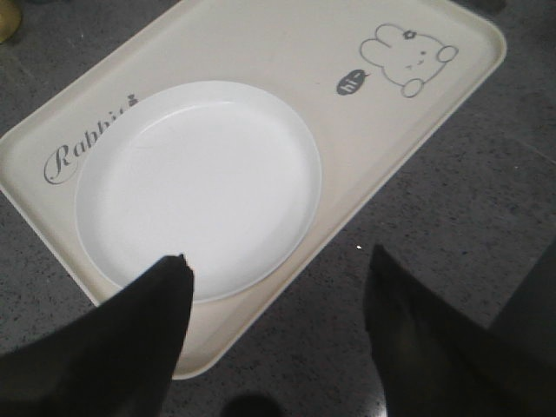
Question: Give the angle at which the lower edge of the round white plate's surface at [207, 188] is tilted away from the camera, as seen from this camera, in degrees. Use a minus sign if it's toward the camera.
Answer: -26

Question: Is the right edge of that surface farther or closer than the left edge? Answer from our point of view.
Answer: closer

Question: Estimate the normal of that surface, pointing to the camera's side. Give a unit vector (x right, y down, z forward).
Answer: x=-0.11, y=-0.38, z=-0.92

